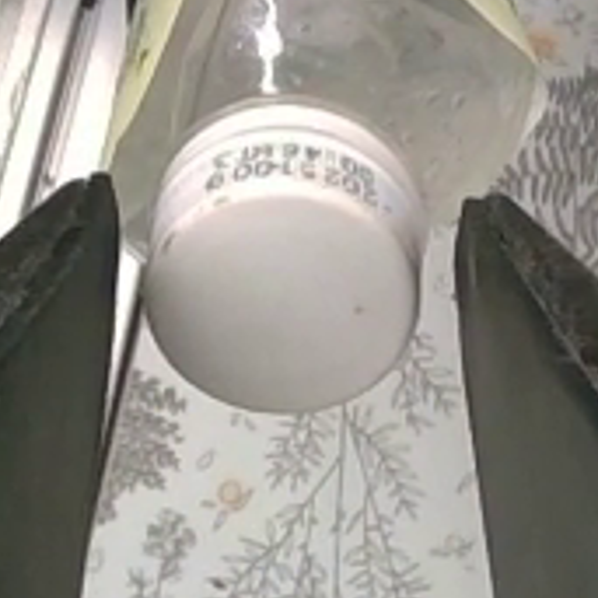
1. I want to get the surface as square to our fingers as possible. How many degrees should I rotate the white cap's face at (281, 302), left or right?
Turn it left by 2 deg.
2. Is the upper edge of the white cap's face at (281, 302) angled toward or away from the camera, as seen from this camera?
Toward.
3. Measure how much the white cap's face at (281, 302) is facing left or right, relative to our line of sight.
Right by 2 deg.
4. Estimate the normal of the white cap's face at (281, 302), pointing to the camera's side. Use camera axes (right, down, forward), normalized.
(0.03, 0.58, -0.81)
